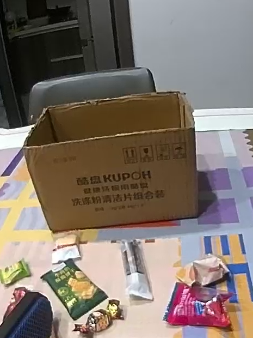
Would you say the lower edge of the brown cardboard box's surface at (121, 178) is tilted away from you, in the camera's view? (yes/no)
yes
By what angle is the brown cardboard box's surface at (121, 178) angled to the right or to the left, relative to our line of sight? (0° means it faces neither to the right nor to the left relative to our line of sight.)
3 degrees left
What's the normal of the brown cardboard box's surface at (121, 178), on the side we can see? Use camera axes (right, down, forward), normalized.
x=-0.04, y=0.54, z=-0.84
